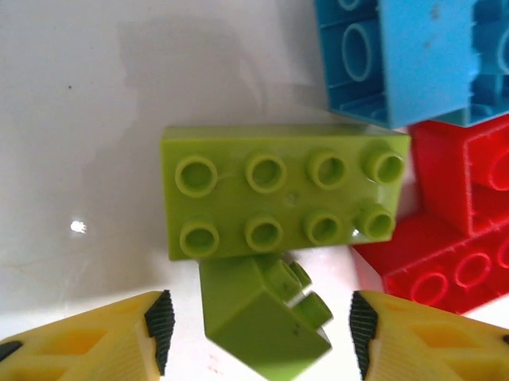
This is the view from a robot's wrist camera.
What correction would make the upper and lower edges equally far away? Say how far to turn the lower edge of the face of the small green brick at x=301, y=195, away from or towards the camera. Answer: turn it 21 degrees towards the camera
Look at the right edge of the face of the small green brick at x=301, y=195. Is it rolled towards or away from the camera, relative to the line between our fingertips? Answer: away from the camera
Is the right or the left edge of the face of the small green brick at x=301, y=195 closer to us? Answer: the left edge
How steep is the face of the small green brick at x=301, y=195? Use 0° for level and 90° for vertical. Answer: 2 degrees
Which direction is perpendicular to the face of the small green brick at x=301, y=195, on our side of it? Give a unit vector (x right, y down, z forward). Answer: (0.20, 0.33, -0.92)
